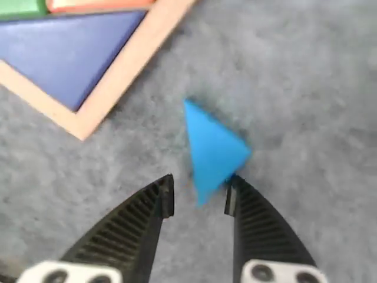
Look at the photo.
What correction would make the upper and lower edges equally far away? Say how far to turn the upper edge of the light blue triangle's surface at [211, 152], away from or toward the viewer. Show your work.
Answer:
Normal (right, down, forward): (-0.09, 0.35, -0.93)
Result: turn it away from the viewer by 23°
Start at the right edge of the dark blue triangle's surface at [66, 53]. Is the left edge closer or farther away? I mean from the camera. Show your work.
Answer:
Normal (right, down, forward): (-0.08, 0.49, -0.87)
Result: farther away
